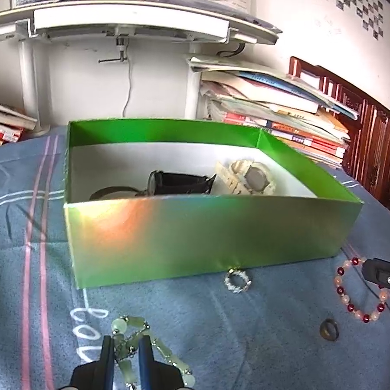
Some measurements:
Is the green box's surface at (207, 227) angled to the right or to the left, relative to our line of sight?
right
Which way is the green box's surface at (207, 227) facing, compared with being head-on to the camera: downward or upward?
down
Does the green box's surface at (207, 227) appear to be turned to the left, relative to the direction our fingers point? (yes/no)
no
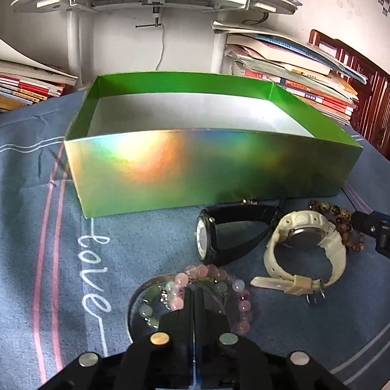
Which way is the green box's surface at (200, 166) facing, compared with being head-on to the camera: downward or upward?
down
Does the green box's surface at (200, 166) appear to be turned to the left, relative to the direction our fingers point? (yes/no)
no
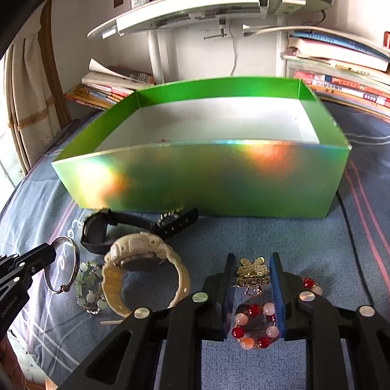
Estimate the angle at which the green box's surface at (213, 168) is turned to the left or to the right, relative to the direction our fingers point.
2 degrees left
